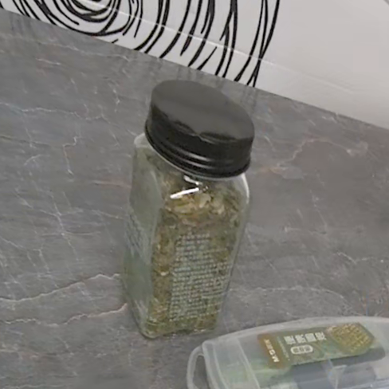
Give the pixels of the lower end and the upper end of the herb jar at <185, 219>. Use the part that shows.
<168, 340> and <203, 85>
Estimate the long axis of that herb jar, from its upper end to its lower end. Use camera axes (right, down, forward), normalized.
x=-0.18, y=0.85, z=0.49
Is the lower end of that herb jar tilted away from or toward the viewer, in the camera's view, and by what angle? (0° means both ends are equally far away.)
33 degrees away from the viewer
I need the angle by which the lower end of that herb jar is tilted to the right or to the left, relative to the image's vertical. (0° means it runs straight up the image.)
8 degrees to the left
